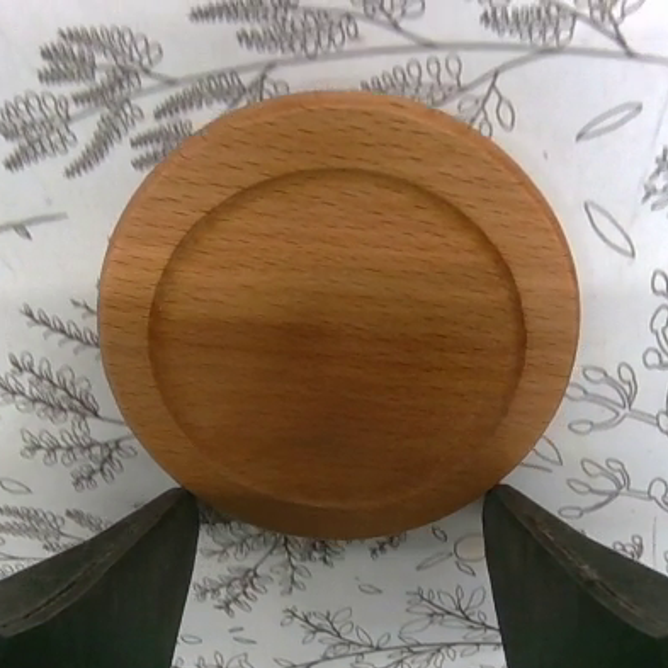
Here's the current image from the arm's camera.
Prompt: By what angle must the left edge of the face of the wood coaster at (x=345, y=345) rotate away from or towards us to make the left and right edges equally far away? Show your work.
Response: Normal (right, down, forward): x=-0.02, y=0.39, z=-0.92
Result: 0 degrees

